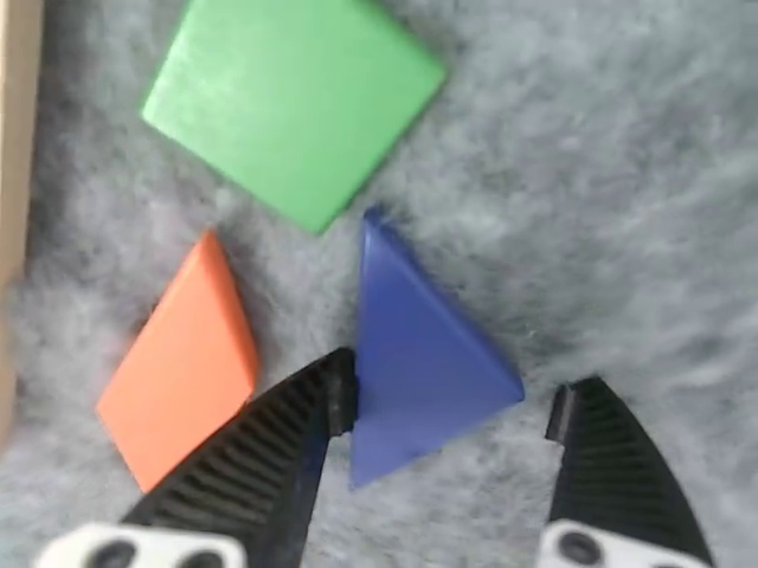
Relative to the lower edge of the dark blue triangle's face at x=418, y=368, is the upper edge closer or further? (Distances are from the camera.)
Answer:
Closer
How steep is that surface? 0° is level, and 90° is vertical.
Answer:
1°
